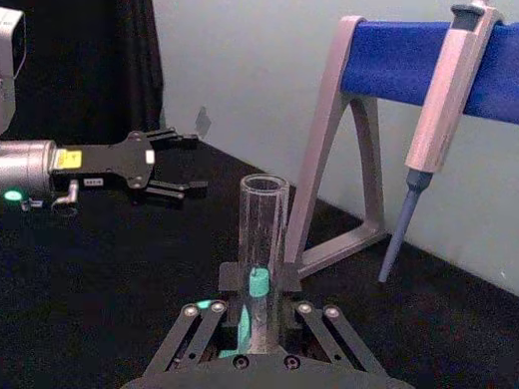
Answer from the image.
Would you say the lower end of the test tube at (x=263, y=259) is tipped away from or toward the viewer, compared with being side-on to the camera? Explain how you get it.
Ends: lower (x=260, y=353); upper (x=265, y=175)
Axis, upper to lower (right, down, forward): (-0.03, 0.94, 0.33)
Result: Away.
